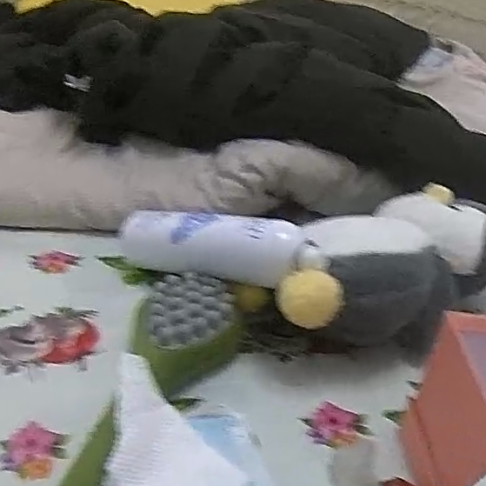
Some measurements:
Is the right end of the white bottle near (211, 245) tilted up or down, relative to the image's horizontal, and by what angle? down by 8 degrees
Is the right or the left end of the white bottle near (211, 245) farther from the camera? left
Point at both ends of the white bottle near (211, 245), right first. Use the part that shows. (304, 259) and (119, 235)
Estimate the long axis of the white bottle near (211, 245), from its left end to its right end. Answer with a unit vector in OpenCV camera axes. (0.78, 0.13, -0.61)
